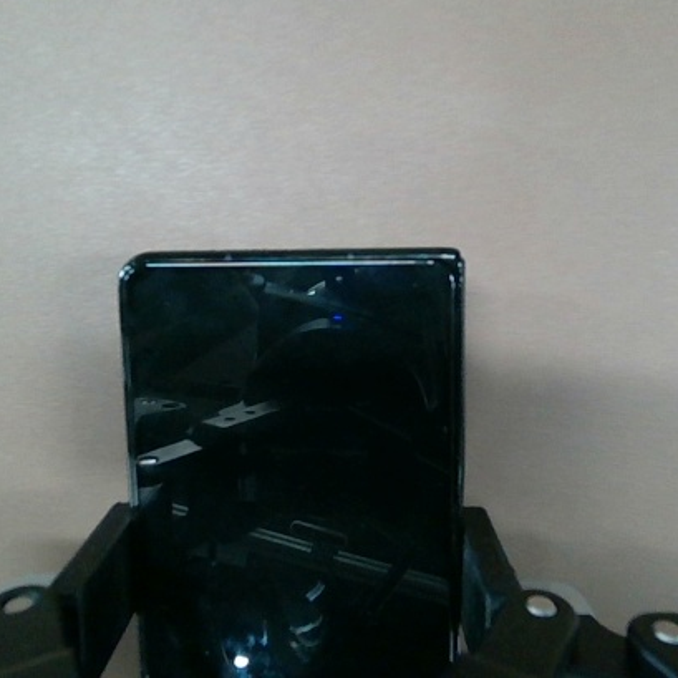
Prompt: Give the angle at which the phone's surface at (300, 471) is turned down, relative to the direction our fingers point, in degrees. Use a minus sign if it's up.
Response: 1

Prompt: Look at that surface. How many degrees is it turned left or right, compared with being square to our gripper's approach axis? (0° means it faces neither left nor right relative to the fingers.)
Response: 1° left

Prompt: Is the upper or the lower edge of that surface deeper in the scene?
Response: The lower edge

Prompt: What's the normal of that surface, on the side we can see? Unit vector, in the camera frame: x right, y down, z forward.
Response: x=-0.03, y=0.18, z=-0.98

